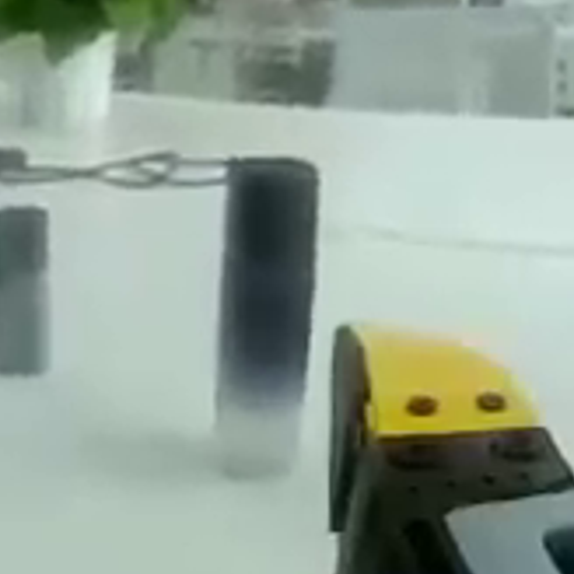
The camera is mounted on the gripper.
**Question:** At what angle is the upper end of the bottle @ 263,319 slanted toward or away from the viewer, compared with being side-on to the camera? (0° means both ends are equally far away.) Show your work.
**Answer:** Ends: upper 269,159; lower 251,477
Axis, lower to upper (right, down, forward): (0.03, -0.93, -0.36)
Result: 25° toward

